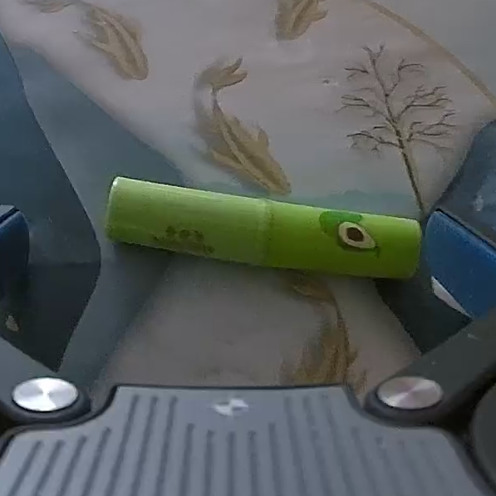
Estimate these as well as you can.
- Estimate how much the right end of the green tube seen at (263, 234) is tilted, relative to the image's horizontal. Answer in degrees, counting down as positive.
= 9
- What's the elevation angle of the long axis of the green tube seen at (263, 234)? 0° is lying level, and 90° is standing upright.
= 1°.
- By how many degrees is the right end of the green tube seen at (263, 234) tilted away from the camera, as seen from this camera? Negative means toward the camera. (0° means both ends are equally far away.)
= 6
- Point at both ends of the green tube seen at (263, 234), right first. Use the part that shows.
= (419, 254) and (107, 207)
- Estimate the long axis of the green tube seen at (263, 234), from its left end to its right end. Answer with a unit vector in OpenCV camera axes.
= (0.99, 0.16, 0.07)
